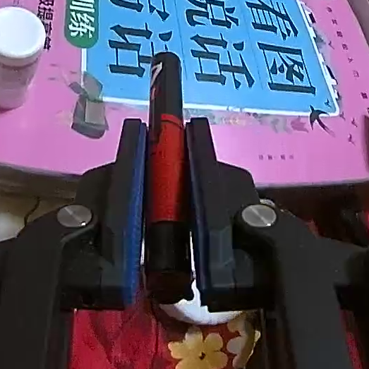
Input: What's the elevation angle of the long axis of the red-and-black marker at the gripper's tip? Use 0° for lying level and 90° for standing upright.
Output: 17 degrees
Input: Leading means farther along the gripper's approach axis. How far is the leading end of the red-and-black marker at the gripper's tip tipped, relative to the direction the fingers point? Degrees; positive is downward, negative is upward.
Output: -16
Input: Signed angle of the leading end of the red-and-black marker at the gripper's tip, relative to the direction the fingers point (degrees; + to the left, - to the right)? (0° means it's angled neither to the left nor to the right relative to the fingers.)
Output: 0
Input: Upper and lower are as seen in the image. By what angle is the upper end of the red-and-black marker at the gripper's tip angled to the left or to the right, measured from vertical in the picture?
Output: 0 degrees
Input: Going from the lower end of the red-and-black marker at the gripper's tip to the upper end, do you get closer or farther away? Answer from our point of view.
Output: Farther away
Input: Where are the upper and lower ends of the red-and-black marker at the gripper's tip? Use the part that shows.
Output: (x=167, y=52) and (x=168, y=303)
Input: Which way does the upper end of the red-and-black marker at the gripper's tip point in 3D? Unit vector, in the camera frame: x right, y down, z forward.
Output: [-0.03, -0.80, 0.60]
